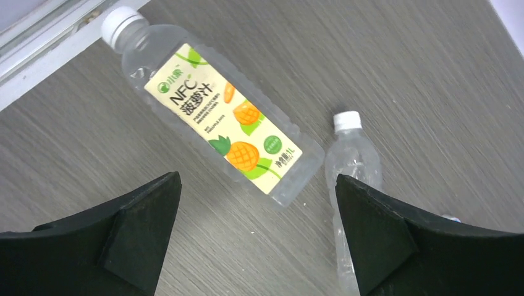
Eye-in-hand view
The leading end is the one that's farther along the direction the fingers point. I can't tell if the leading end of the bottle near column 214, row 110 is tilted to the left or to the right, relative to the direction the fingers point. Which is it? to the left
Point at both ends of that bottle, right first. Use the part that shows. column 301, row 190 and column 109, row 13
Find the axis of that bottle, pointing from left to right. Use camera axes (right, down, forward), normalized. (0.73, 0.67, 0.13)
